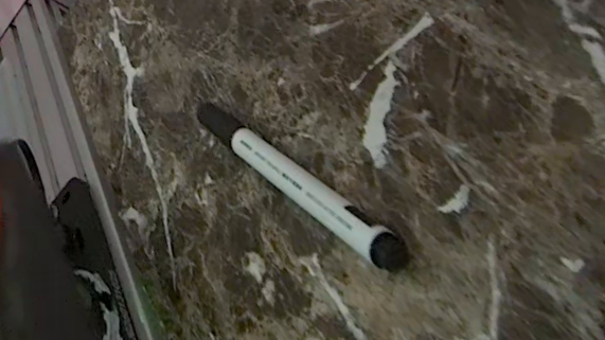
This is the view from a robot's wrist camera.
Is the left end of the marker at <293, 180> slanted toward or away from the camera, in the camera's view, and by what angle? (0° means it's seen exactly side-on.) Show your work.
Ends: left <199, 105>; right <404, 269>
Axis, right to left (right, down, forward): x=-0.58, y=-0.39, z=0.71
Result: 46° away.
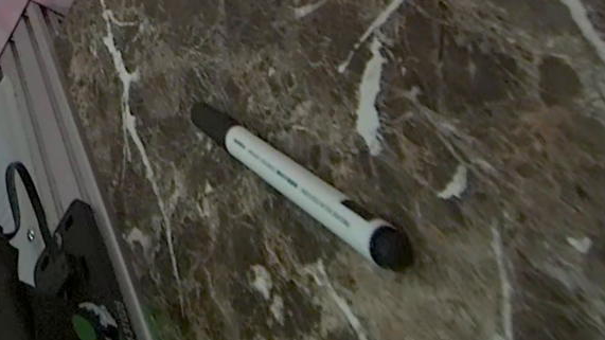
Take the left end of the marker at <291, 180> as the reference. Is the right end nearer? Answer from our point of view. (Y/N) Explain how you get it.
Ends: right <410, 266>; left <192, 108>
Axis, left to right (right, down, forward): x=0.57, y=0.32, z=-0.76
Result: Y
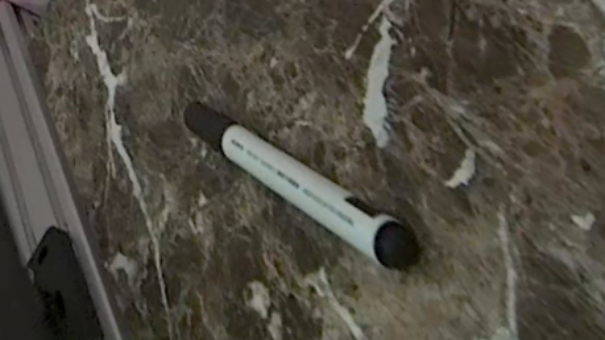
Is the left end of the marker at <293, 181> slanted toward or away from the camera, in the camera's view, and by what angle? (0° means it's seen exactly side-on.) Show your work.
Ends: left <185, 109>; right <418, 263>
Axis, right to left (right, down, forward): x=-0.59, y=-0.29, z=0.76
Result: 50° away.
